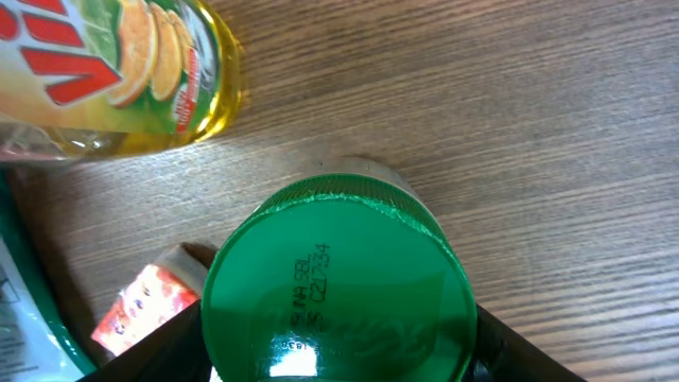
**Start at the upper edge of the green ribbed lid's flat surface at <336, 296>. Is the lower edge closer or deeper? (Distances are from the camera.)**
Deeper.

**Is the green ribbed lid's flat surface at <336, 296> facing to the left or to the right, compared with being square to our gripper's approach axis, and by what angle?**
Left by 2°.

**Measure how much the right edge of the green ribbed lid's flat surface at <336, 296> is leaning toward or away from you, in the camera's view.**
Toward by 3°.

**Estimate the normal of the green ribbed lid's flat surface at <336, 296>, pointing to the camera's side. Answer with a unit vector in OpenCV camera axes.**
x=-0.03, y=0.19, z=-0.98

